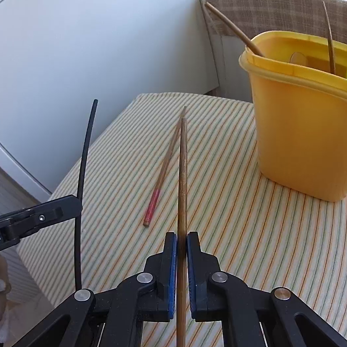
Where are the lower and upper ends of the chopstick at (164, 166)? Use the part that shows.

(145, 226) and (185, 106)

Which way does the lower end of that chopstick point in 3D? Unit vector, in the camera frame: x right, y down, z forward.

(-0.23, 0.78, -0.58)

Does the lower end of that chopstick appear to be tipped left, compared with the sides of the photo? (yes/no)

yes

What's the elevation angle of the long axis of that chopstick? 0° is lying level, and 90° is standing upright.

0 deg

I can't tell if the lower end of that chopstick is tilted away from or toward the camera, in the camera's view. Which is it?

toward

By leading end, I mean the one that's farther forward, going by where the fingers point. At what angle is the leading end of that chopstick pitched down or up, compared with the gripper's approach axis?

42 deg up

